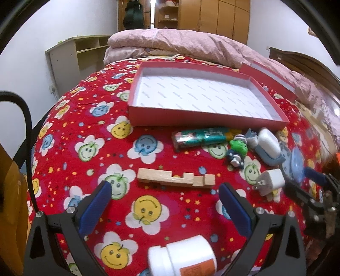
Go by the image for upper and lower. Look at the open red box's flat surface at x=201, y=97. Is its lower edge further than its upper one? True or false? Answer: False
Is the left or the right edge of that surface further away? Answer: The right edge
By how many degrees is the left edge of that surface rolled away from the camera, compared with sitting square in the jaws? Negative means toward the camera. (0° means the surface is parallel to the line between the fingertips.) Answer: -2
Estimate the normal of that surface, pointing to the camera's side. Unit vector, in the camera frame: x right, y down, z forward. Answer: [0.08, -0.62, -0.78]
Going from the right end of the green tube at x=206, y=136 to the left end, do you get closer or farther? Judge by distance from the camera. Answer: Closer
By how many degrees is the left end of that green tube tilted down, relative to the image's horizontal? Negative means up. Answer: 6
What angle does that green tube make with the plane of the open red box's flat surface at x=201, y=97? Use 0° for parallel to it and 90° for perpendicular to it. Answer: 1 deg
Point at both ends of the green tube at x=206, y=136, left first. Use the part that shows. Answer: x=172, y=140 and x=240, y=133
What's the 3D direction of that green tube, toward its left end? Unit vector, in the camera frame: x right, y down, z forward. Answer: [-0.98, 0.10, -0.20]
